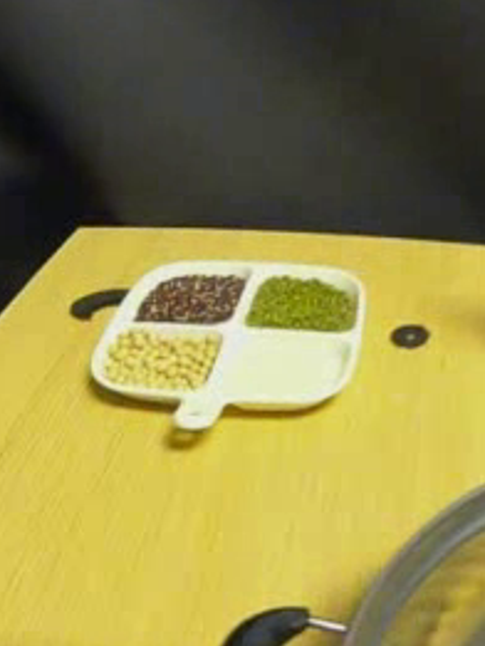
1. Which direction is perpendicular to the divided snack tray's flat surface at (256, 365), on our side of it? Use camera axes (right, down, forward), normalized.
[-0.01, -0.84, -0.55]
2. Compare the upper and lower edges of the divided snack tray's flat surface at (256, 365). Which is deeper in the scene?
upper
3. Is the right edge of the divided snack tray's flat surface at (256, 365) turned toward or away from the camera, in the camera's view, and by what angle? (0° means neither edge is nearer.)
toward by 1°
